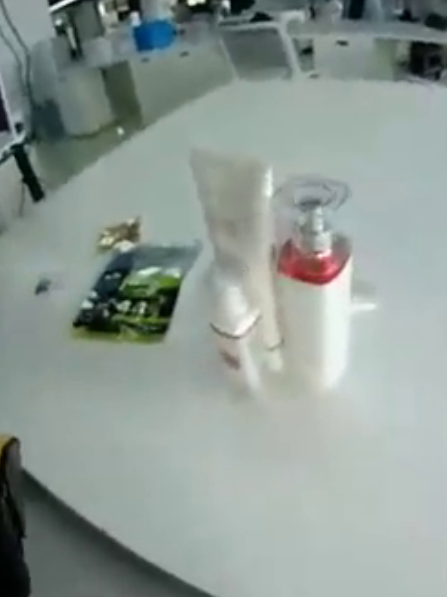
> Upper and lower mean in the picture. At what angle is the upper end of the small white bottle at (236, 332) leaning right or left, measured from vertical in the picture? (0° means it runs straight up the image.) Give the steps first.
Ends: upper (224, 268); lower (249, 395)
Result: left by 11°
